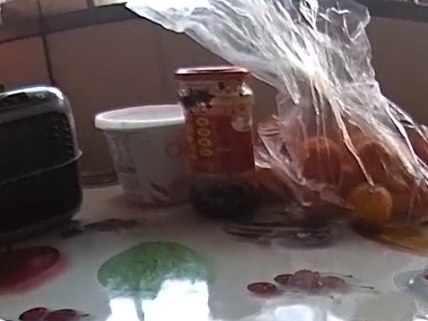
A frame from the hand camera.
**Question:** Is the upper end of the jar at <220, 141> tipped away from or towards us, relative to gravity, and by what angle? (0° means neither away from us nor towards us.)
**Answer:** 0 deg

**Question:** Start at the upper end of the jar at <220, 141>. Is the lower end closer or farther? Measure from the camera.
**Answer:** farther

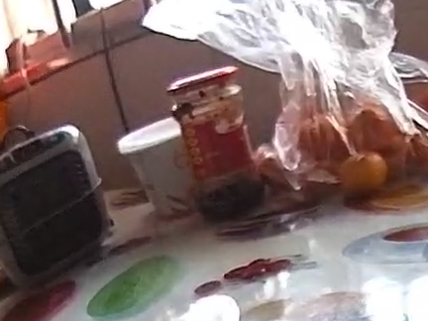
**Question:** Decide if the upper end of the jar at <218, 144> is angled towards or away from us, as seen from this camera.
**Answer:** towards

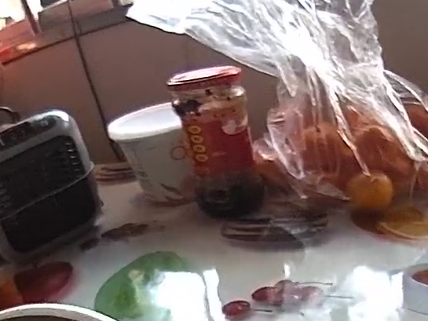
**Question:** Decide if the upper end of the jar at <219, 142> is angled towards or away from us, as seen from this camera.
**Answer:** towards

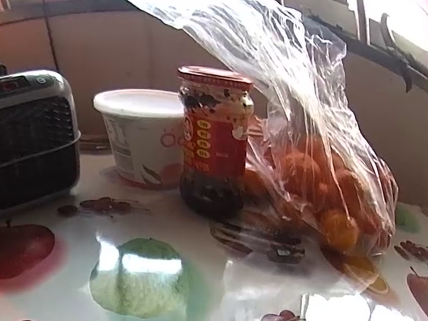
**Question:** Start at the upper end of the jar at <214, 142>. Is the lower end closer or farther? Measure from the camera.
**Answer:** farther

